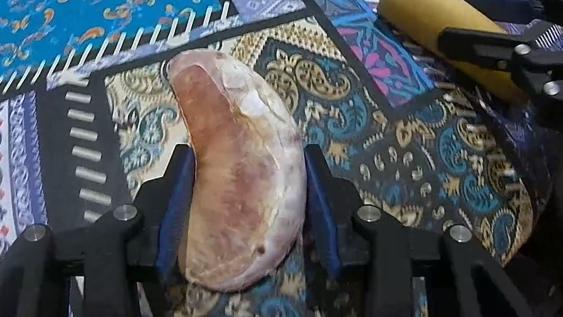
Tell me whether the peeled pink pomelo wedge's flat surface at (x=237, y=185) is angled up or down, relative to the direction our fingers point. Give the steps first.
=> Normal (right, down, forward): x=-0.19, y=-0.18, z=-0.96
Fingers: x=-0.10, y=-0.51, z=0.85
Result: up
